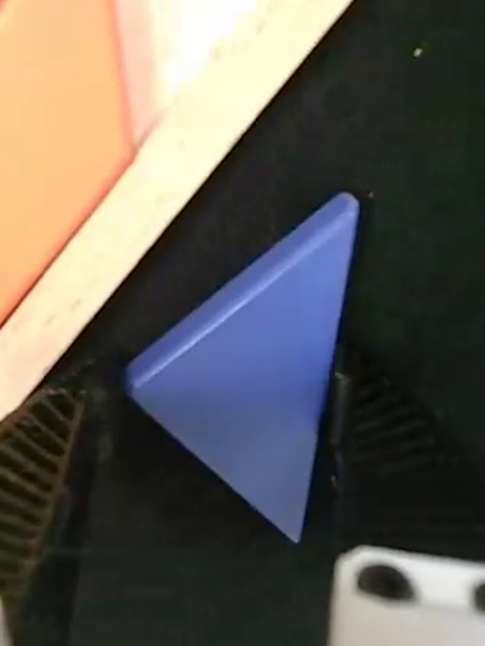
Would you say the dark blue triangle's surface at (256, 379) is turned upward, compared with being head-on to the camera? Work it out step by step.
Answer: Normal (right, down, forward): (0.16, 0.47, -0.87)
Result: No
